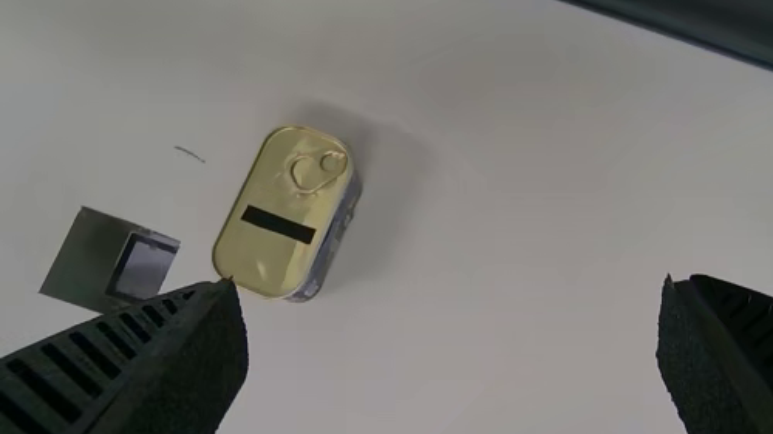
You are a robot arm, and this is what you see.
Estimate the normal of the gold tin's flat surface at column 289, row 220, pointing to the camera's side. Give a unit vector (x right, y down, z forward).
(-0.11, -0.26, -0.96)
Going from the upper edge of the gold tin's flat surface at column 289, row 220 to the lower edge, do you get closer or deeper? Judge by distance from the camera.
closer
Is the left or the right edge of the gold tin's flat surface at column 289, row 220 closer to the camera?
the right edge
